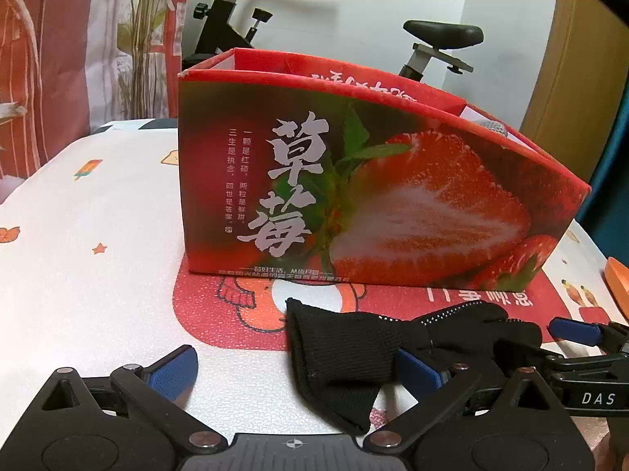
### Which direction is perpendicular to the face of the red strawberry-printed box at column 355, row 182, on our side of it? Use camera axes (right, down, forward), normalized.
(0.11, 0.61, -0.78)

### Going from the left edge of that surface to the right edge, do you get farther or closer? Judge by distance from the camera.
farther

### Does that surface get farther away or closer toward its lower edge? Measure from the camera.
farther away

